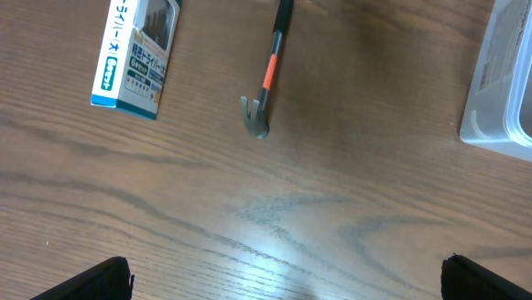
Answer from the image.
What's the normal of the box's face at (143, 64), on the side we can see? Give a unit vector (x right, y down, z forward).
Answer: x=0.98, y=0.18, z=-0.10
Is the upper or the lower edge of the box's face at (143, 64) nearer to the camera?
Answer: Upper
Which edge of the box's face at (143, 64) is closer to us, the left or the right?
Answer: Left
